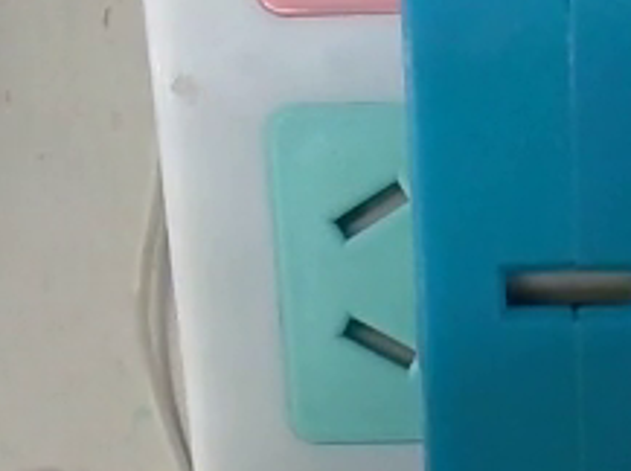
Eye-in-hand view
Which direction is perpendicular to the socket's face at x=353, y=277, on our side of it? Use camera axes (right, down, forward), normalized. (-0.26, 0.02, -0.97)
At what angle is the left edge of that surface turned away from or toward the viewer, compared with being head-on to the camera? 13 degrees away
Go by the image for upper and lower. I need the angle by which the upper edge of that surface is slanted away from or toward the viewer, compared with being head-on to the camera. 3 degrees toward
